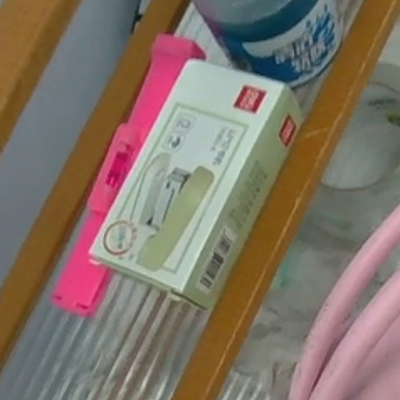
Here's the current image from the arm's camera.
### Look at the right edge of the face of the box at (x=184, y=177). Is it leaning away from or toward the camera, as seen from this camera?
toward

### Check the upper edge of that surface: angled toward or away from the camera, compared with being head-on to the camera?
away

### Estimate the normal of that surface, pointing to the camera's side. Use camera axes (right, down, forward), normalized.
[-0.36, -0.43, -0.83]

